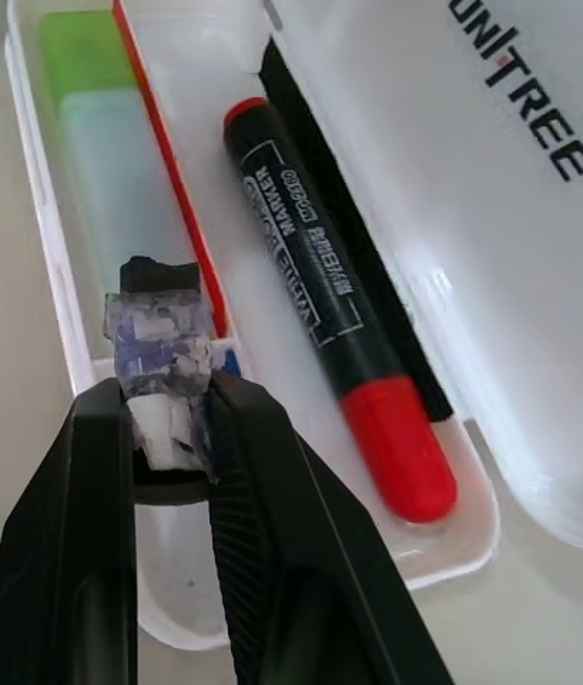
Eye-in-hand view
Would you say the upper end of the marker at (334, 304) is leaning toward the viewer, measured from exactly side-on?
No.

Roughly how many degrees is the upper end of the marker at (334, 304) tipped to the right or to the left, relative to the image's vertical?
Left by 25°.

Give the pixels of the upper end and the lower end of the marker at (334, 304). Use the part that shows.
(240, 103) and (434, 520)

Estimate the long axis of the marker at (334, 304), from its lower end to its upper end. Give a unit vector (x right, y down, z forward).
[-0.37, -0.90, 0.22]

